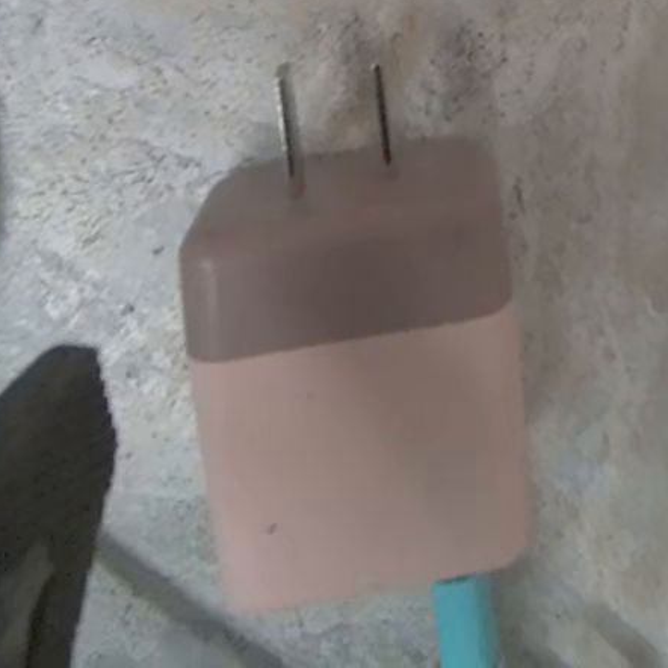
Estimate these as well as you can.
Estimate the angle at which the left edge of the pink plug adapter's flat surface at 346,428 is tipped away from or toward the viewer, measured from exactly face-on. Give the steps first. Normal (right, down, forward): (-0.07, 0.51, -0.86)
Result: 4° away from the viewer
